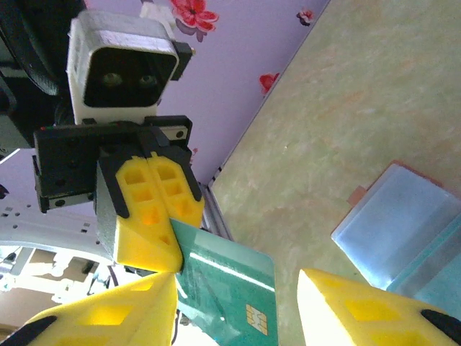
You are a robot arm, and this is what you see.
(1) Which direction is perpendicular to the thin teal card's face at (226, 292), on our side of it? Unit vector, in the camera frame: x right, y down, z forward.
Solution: [-0.77, 0.14, -0.63]
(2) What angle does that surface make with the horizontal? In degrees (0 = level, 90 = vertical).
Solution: 36 deg.
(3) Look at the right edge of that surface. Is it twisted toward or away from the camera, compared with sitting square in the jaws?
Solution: Toward.
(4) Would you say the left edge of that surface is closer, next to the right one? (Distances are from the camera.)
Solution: No.
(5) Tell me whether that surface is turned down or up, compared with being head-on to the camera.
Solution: Down.
